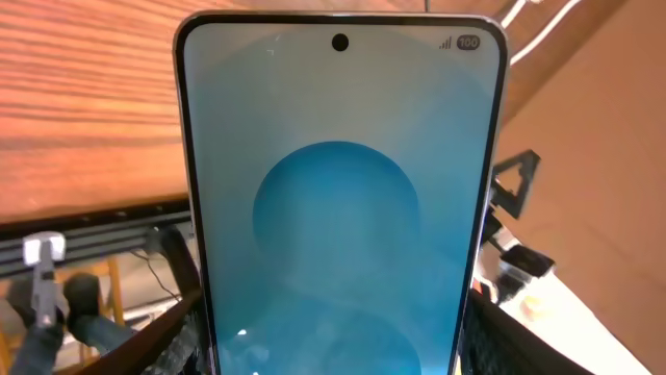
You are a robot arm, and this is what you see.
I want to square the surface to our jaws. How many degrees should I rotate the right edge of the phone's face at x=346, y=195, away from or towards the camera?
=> 0°
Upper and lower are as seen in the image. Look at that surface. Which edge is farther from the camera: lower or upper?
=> Lower
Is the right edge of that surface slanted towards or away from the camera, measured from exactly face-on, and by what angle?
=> Away by 2°
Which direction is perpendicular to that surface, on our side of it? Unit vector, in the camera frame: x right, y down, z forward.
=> (0.00, 0.31, -0.95)
